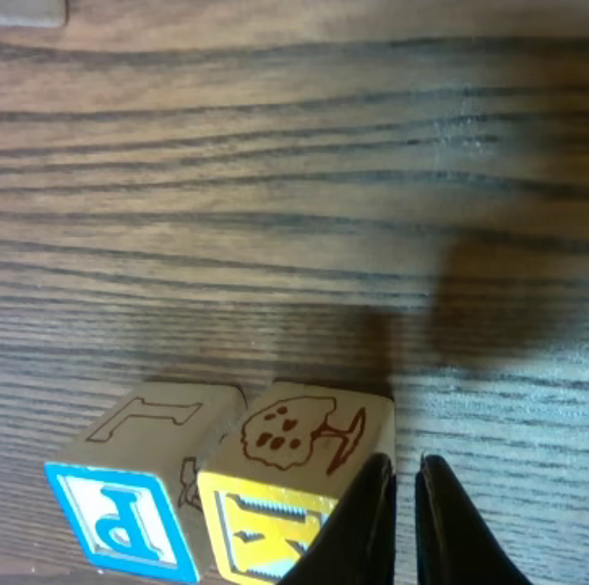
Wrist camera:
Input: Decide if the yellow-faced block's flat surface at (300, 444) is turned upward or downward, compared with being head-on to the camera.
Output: Upward.
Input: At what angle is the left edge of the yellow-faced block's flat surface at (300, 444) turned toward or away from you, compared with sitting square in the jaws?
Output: Away from me by 1°.
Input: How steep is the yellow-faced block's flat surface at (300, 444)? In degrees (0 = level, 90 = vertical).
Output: 89°.
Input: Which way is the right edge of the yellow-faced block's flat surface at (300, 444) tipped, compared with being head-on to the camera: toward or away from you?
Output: Toward me.
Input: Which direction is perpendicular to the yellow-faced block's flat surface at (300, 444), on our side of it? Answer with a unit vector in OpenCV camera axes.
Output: x=-0.10, y=-0.92, z=-0.39
